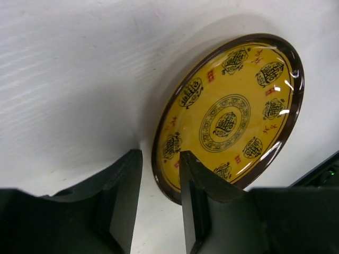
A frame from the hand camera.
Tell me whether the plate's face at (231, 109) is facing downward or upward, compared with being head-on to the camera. downward
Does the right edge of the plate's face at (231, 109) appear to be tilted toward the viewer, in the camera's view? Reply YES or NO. NO
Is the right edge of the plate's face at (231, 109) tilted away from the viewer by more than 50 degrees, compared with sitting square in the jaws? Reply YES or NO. NO
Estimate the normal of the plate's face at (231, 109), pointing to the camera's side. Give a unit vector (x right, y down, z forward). [0.45, 0.46, -0.77]
